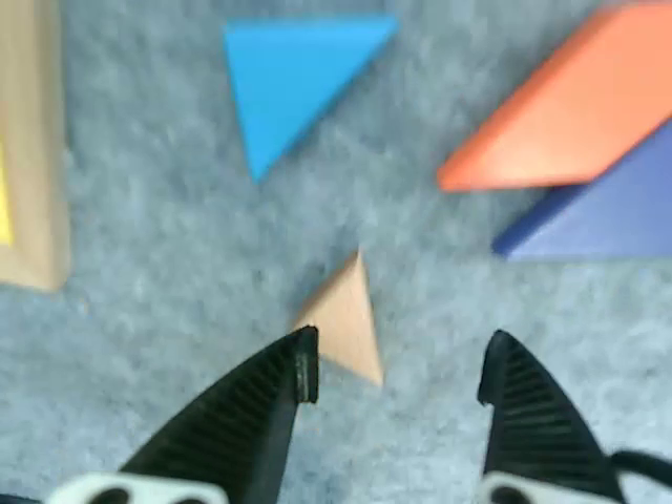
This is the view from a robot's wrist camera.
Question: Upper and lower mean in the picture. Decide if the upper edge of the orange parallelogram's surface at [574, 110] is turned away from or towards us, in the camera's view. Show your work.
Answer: Normal (right, down, forward): [-0.07, 0.54, -0.84]
Result: towards

